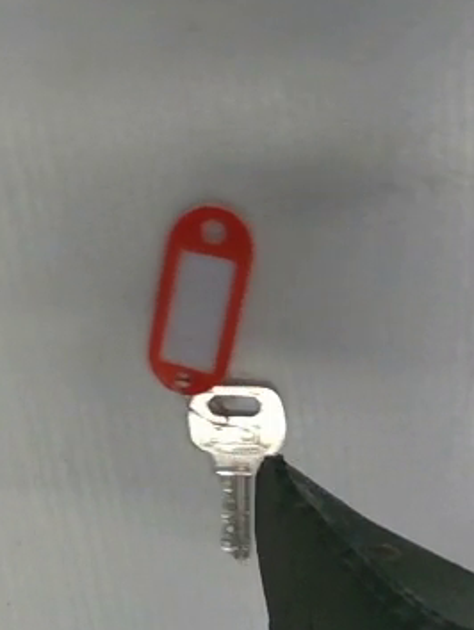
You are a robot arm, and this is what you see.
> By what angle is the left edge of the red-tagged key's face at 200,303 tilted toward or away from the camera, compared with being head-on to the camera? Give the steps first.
Normal (right, down, forward): x=-0.13, y=0.25, z=-0.96
Result: away by 10°
